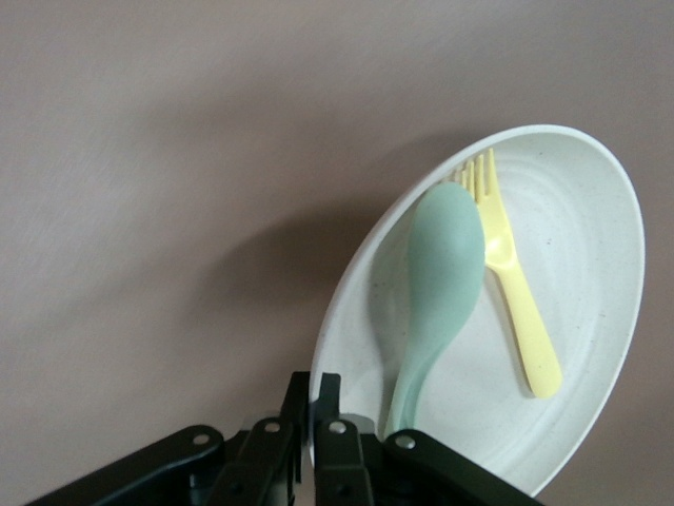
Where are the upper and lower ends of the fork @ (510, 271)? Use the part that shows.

(470, 156) and (552, 396)

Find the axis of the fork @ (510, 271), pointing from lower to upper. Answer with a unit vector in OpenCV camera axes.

(-0.45, -0.79, -0.42)

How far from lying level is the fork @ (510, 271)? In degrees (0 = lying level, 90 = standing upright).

5°

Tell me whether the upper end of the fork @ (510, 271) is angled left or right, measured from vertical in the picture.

left

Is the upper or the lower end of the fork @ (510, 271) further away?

lower

